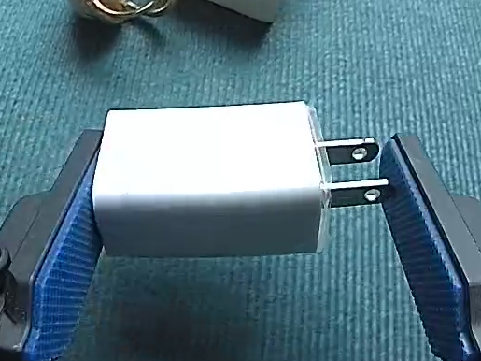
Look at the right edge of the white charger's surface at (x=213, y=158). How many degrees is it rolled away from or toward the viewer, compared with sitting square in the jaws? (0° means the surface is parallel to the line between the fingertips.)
Toward the viewer by 2 degrees.
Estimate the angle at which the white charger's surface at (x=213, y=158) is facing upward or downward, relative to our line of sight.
Upward by 35 degrees.
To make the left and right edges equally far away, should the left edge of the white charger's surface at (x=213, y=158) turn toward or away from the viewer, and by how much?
Turn it toward the viewer by 4 degrees.
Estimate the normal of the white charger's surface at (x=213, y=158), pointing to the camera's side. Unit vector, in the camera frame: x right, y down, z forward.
(-0.03, -0.54, -0.84)
